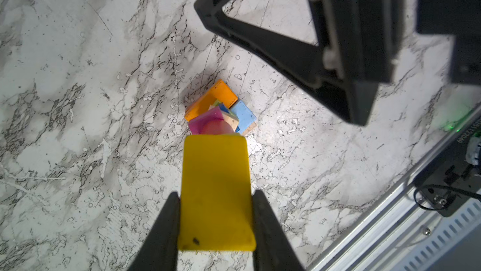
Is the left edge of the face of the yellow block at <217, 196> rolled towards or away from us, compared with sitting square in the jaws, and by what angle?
Away by 1 degree.
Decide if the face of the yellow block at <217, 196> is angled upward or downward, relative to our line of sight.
Up.
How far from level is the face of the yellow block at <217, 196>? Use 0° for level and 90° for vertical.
45 degrees.
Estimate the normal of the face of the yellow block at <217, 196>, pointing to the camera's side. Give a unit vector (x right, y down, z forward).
(0.10, -0.39, -0.91)
